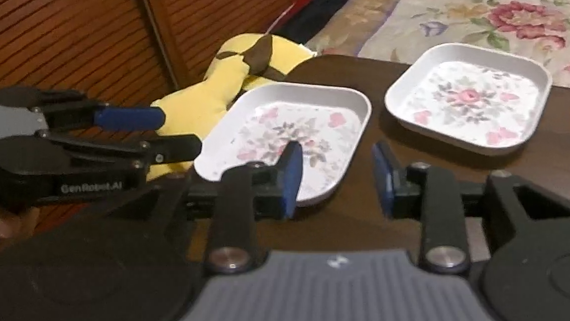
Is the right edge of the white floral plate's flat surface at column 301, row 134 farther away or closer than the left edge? closer
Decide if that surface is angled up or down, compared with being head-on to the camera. up
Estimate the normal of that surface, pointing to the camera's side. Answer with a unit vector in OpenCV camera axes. x=-0.25, y=-0.68, z=-0.69
